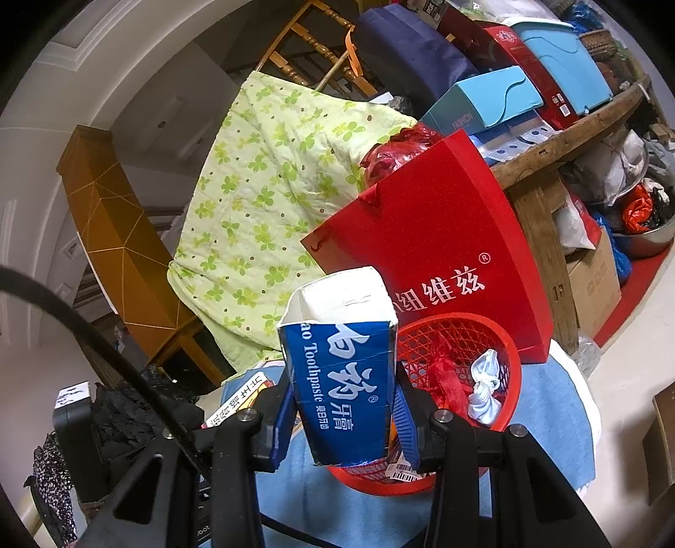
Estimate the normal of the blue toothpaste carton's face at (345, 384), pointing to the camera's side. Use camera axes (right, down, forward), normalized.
(0.01, 0.26, -0.96)
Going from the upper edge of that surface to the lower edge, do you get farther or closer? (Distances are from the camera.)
farther
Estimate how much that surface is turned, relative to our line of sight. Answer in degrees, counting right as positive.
3
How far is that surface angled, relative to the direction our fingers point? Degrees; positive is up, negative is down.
-6
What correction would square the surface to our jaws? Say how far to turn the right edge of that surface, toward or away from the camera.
turn it 1° toward the camera
